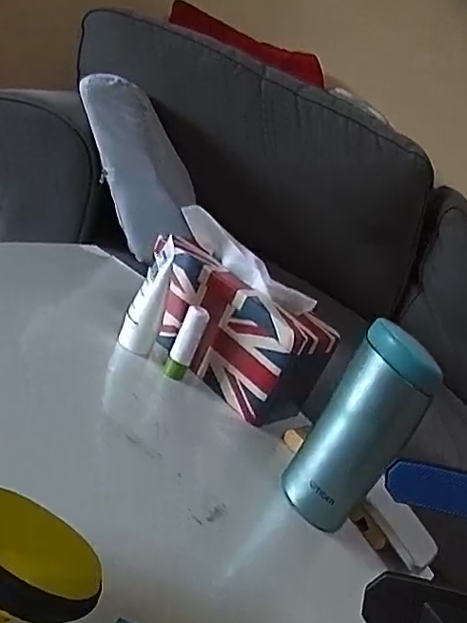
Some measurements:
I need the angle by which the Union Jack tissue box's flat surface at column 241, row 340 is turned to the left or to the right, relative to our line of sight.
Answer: Left by 29°
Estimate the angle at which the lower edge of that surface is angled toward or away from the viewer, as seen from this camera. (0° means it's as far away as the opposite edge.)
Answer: Away by 5°
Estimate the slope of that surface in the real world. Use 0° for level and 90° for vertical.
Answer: 89°
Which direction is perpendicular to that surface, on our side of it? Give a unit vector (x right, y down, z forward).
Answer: [-0.49, 0.04, -0.87]
